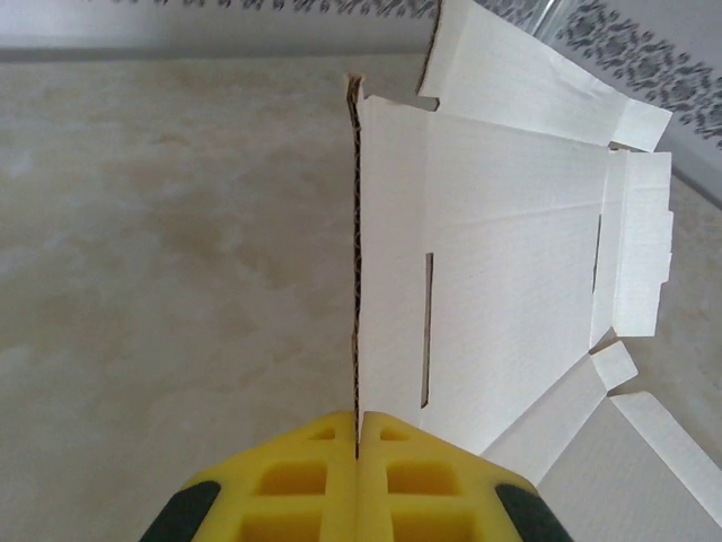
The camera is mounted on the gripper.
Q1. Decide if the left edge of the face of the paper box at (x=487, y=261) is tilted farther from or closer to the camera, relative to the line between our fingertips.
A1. closer

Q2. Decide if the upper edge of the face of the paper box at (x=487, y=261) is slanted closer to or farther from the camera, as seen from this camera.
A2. closer

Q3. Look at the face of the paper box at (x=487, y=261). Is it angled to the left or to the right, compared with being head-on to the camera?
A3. right

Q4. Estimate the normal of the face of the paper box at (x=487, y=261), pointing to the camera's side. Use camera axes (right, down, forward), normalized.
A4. x=0.74, y=0.15, z=-0.65

